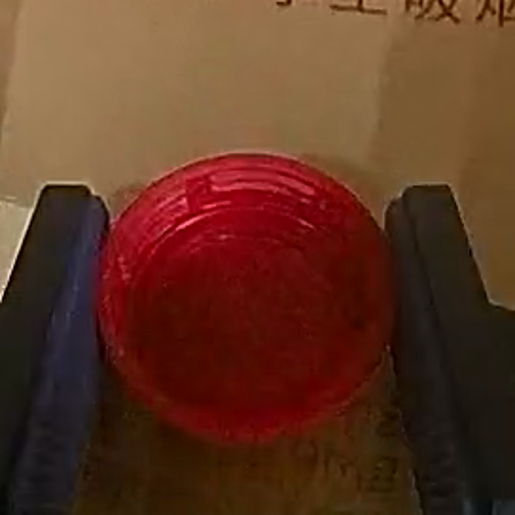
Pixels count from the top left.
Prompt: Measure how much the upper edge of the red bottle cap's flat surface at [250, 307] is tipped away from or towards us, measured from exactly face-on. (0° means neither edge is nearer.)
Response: Away by 5°.

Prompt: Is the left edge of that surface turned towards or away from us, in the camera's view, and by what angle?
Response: Away by 5°.

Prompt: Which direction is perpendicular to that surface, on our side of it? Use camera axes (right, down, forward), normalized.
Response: [-0.08, -0.14, -0.99]

